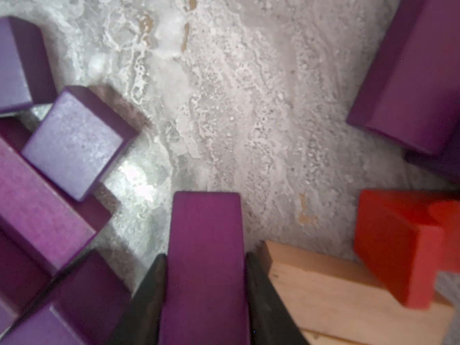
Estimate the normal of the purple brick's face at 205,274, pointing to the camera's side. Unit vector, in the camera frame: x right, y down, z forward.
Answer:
(0.06, -0.38, -0.92)
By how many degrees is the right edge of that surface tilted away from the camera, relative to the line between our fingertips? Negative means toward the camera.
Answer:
-2
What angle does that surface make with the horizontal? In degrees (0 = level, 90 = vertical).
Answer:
40 deg.
